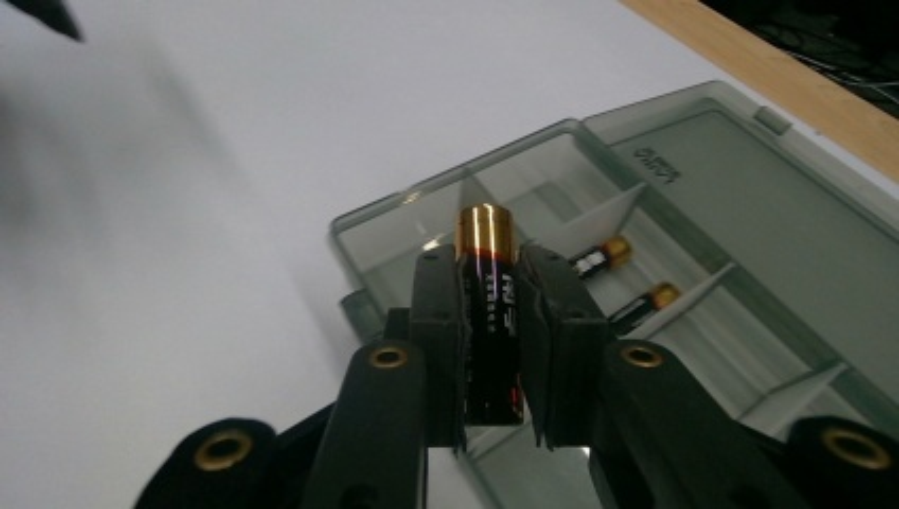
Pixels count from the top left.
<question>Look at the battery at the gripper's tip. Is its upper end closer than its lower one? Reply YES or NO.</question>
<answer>NO</answer>
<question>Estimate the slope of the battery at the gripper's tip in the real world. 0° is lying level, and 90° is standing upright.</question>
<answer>16°</answer>
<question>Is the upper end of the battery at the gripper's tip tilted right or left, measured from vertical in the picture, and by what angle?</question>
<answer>3° left</answer>
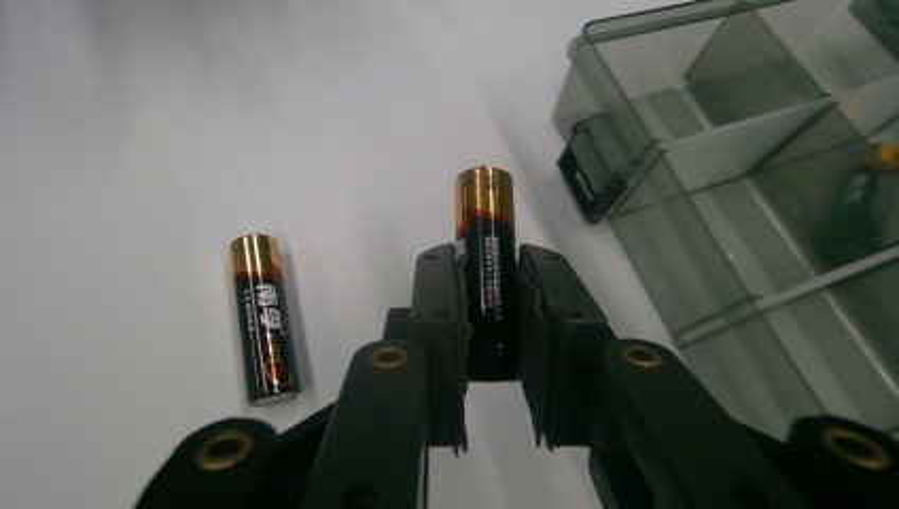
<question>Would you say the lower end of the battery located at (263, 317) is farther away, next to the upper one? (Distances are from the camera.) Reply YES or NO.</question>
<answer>NO</answer>
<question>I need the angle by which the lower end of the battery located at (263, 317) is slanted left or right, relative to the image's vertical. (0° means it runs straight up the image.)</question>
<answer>8° right</answer>
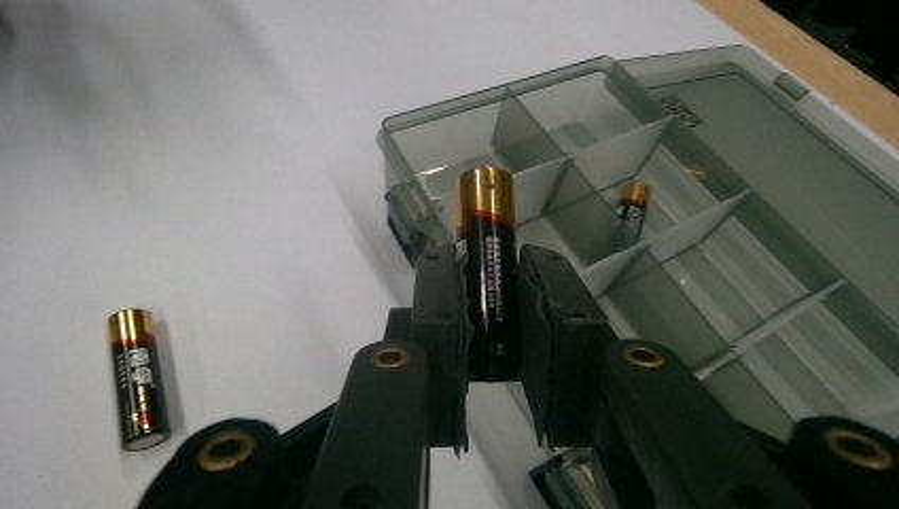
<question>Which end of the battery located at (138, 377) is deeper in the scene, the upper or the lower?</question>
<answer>upper</answer>
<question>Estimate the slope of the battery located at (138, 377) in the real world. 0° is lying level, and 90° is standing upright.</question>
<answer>2°</answer>
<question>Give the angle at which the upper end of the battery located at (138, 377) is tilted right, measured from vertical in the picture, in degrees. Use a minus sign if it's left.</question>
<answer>-9</answer>
